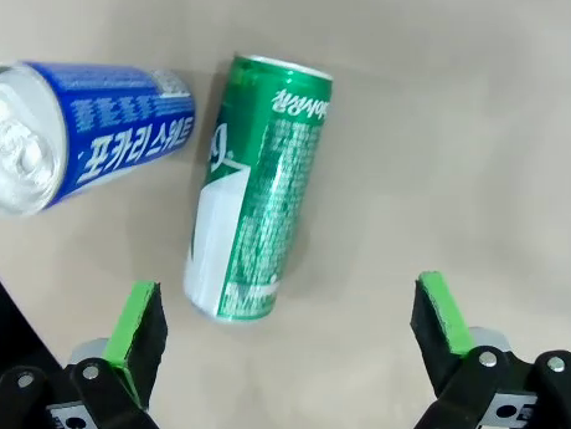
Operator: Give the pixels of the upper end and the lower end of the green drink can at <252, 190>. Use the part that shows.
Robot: <280, 60> and <226, 321>
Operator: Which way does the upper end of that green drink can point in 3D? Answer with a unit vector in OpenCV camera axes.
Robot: x=0.22, y=-0.93, z=-0.29
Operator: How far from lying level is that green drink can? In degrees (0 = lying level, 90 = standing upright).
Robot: 0°.
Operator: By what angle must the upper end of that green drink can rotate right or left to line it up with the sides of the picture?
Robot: Turn it 12° left.
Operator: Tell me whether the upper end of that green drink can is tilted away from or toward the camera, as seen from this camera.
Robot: Toward.
